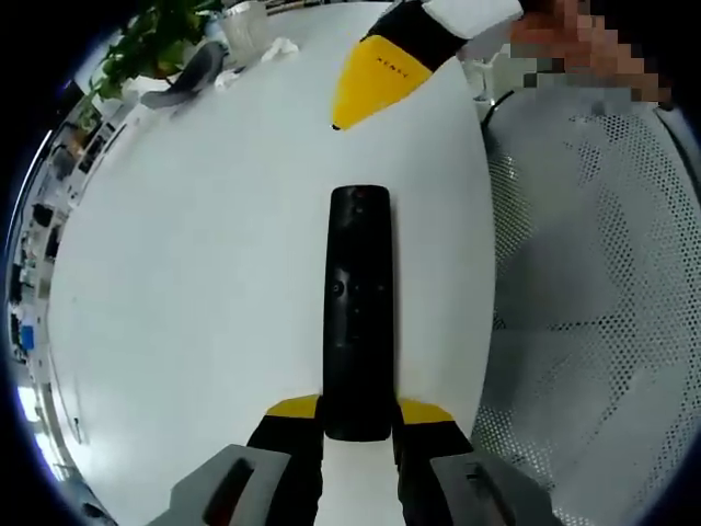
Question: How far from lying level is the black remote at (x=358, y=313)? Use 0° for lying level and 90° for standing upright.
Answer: 2°.

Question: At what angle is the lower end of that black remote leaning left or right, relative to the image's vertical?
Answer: Right by 1°.

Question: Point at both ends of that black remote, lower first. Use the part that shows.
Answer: (x=360, y=441) and (x=356, y=185)

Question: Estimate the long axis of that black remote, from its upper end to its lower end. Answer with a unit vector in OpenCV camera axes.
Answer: [0.00, 0.97, -0.26]

